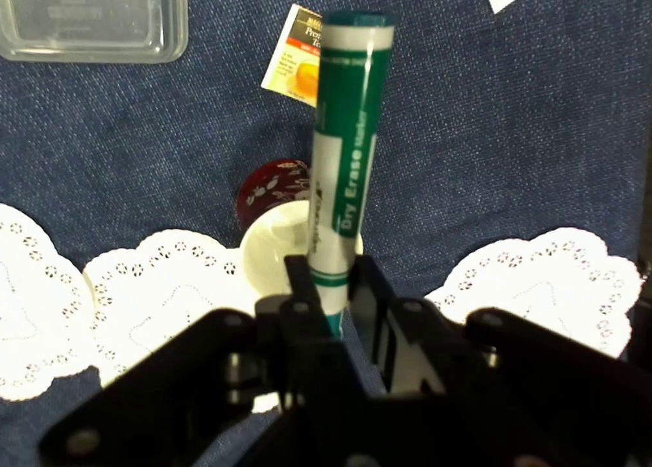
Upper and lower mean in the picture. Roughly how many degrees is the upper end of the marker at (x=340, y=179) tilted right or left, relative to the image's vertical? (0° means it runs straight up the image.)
6° right
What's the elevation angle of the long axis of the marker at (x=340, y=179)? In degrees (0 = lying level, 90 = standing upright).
8°
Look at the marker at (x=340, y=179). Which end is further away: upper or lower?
the lower end
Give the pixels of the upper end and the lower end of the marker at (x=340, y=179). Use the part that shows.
(x=359, y=11) and (x=323, y=333)
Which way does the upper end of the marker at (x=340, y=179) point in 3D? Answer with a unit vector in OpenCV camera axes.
(0.08, -0.80, -0.59)
